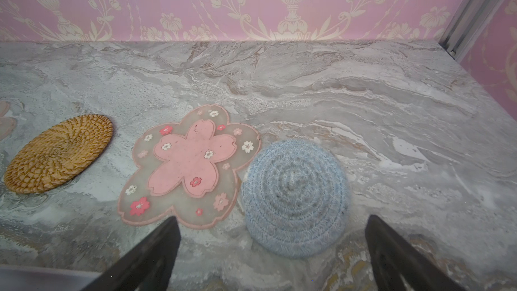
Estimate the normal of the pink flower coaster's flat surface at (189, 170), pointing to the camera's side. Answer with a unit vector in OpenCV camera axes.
x=-0.09, y=-0.59, z=-0.80

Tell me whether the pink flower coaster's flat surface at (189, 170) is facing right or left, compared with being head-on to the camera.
Left.

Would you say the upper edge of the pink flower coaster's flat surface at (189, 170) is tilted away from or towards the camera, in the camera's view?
Away.

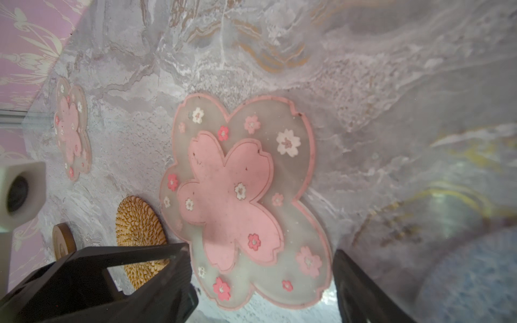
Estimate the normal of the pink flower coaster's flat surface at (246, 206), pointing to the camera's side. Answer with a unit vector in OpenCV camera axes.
x=-0.52, y=0.10, z=-0.85

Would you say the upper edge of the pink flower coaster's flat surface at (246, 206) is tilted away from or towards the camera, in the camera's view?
Towards.

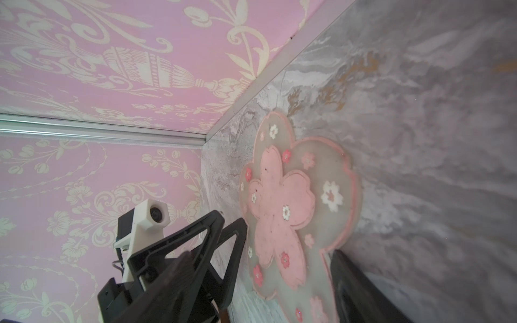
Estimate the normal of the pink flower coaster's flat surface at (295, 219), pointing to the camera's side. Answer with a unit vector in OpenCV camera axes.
x=-0.89, y=-0.04, z=-0.45

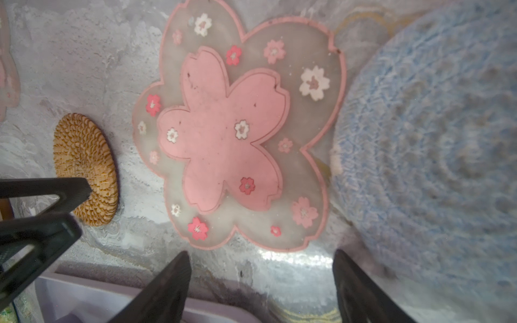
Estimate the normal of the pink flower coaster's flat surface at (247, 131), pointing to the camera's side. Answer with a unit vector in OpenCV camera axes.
x=-0.39, y=0.17, z=-0.91

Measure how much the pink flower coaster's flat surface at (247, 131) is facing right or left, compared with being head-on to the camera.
26° left.

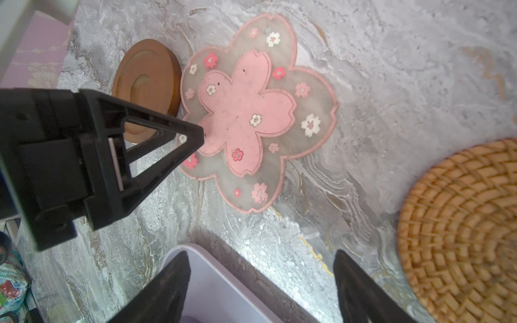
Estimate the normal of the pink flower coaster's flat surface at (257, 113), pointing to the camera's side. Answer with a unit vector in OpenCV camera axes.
x=-0.42, y=-0.05, z=-0.91

